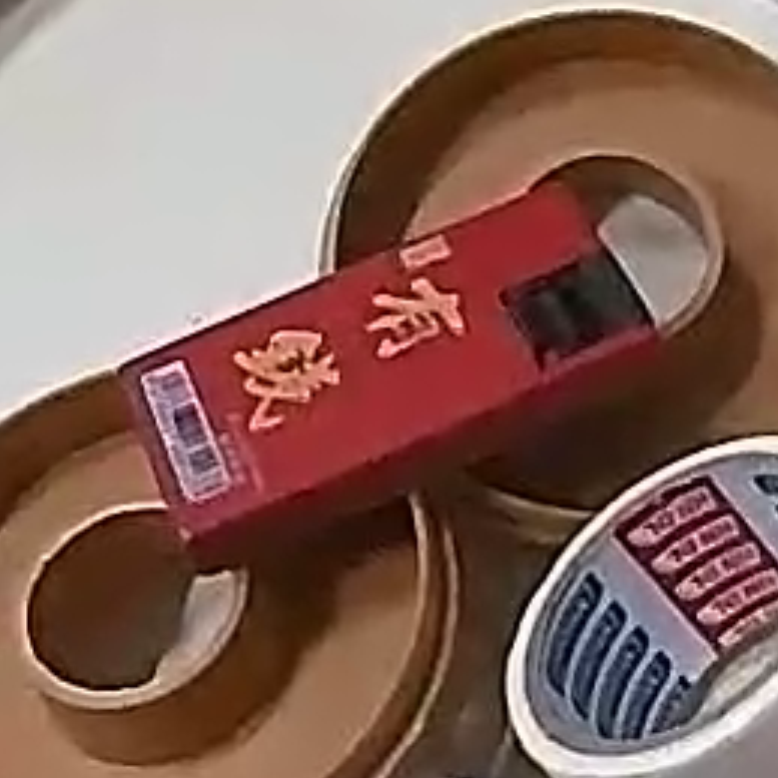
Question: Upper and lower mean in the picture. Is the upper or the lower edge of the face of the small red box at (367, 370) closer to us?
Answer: Lower

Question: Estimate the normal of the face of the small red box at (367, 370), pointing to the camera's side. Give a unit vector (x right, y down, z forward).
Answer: x=-0.17, y=-0.57, z=-0.81

